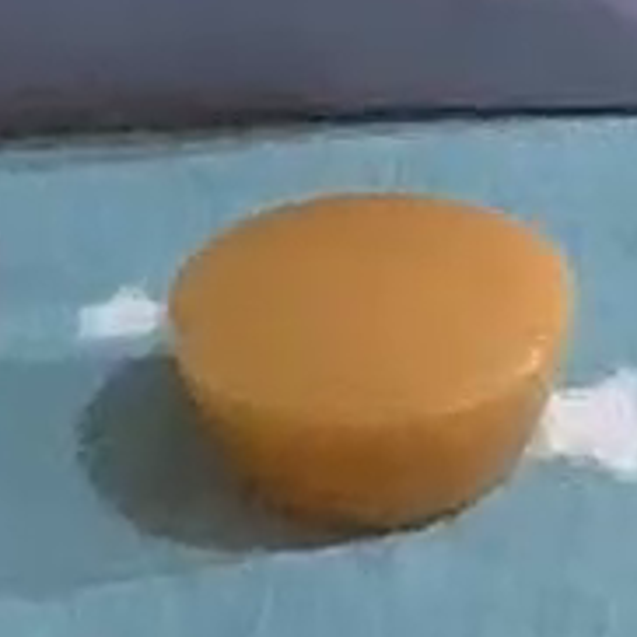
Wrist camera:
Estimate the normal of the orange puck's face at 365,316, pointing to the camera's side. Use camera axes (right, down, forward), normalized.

[-0.09, -0.79, -0.61]

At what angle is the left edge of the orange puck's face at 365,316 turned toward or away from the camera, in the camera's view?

away by 7 degrees

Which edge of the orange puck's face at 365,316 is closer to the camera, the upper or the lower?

lower

